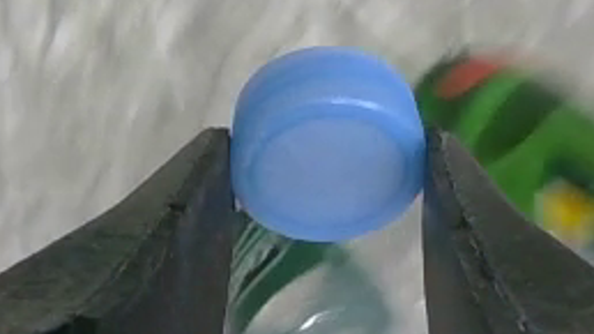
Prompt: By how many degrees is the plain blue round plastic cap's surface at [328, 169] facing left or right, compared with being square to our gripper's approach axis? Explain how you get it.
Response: Normal (right, down, forward): [0.07, 0.60, -0.80]
Fingers: [0.05, -0.85, 0.53]
Result: 8 deg right

